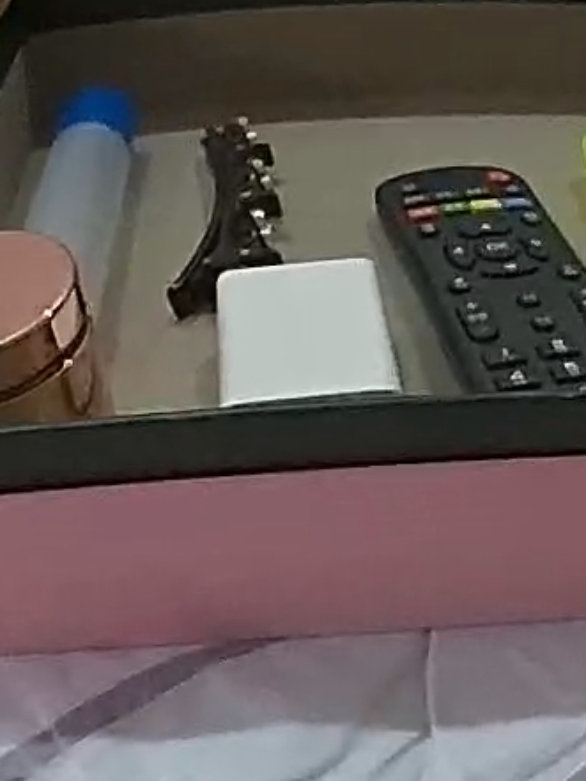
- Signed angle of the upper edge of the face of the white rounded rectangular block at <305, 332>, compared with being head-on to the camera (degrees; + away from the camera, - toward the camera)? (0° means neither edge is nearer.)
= 50
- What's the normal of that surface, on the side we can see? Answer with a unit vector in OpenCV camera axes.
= [-0.07, -0.73, -0.68]
